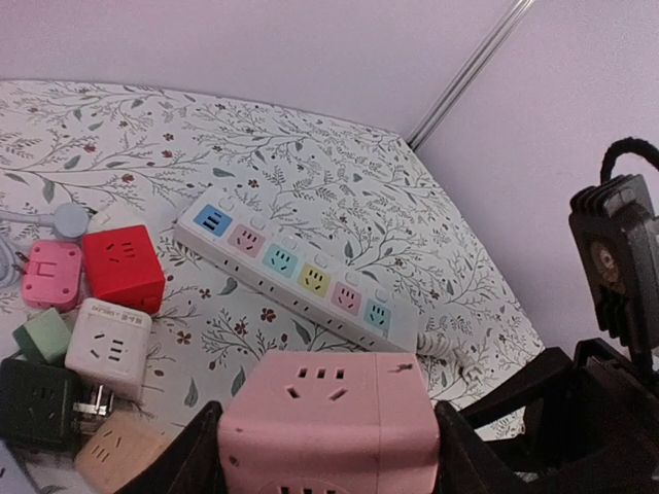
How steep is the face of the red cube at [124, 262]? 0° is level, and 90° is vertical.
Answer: 0 deg
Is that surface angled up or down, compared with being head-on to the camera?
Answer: Up
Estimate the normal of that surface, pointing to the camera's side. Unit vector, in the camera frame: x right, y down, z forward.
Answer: [0.48, -0.60, -0.64]
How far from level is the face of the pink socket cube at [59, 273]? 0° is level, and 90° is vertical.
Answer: 2 deg
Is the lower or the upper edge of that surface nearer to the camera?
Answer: The lower edge
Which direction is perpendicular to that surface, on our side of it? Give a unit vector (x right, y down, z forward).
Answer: [0.47, -0.57, -0.67]
